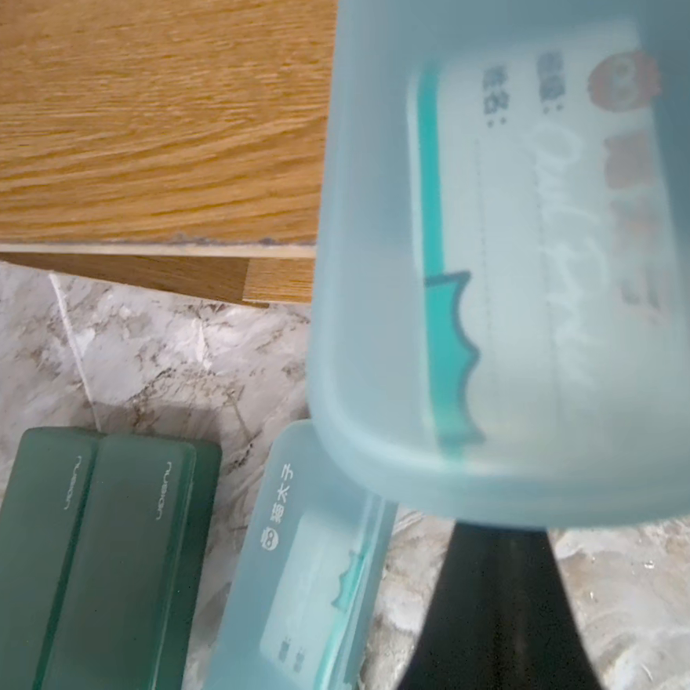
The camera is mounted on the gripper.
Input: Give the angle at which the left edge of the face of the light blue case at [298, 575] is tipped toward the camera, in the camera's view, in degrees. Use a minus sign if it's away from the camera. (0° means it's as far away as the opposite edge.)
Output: -38
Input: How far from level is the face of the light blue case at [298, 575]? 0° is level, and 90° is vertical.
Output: 1 deg.
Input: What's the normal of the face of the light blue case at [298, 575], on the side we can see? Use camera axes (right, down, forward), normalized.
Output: [-0.56, -0.09, -0.82]
